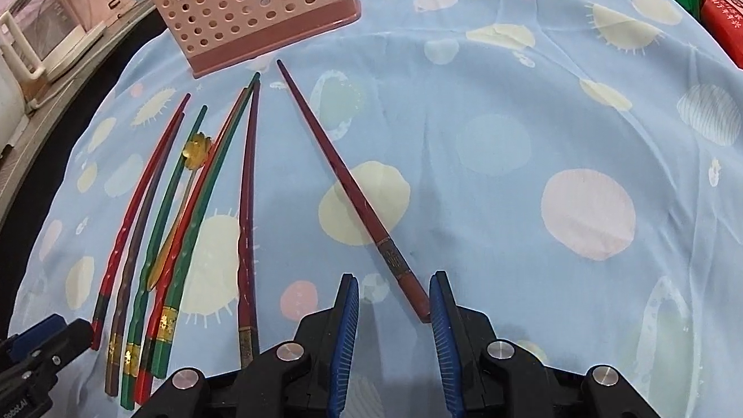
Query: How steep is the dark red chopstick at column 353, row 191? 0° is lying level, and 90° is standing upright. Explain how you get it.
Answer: Ends: upper column 278, row 60; lower column 431, row 321
Axis, lower to upper (right, down, forward): (-0.43, -0.69, 0.58)
Up: (-0.26, -0.52, -0.81)
Result: 0 degrees
